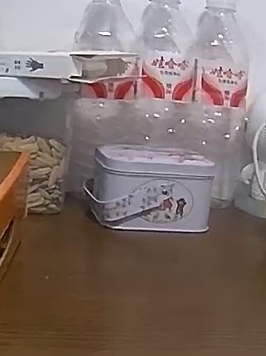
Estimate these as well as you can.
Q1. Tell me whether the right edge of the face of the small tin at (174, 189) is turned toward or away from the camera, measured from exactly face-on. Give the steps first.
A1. Normal (right, down, forward): x=0.26, y=0.18, z=-0.95
Result: Away from the camera

